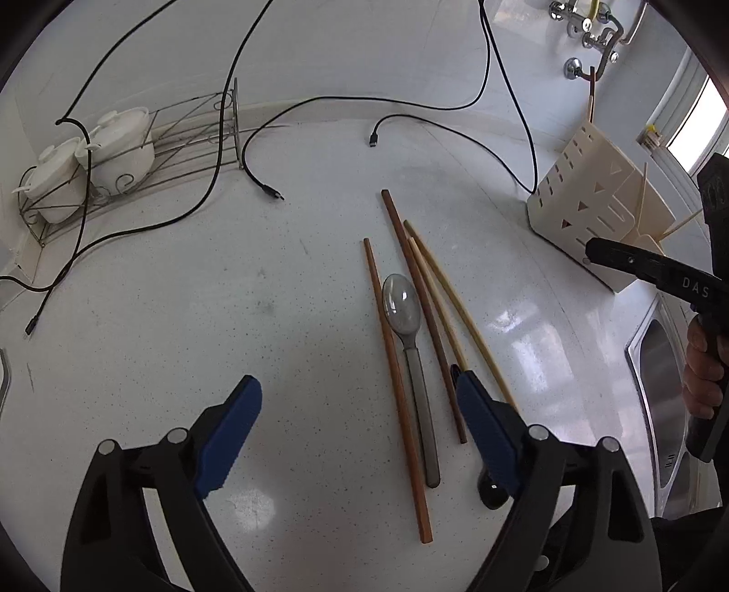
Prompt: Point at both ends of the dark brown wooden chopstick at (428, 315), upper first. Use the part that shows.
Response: (384, 189) and (463, 443)

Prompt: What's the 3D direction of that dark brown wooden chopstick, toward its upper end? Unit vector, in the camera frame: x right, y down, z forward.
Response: x=-0.21, y=-0.88, z=0.43

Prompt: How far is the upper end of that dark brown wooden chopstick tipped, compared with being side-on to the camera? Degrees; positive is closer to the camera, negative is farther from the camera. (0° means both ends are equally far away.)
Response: -23

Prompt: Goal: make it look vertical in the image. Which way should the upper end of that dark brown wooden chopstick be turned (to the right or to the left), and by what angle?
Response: Turn it 17 deg right.

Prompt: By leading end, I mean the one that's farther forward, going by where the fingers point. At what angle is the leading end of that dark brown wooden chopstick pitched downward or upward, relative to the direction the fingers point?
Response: 50 deg up.

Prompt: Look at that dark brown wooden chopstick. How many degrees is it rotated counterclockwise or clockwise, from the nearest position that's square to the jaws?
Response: 15 deg CCW.

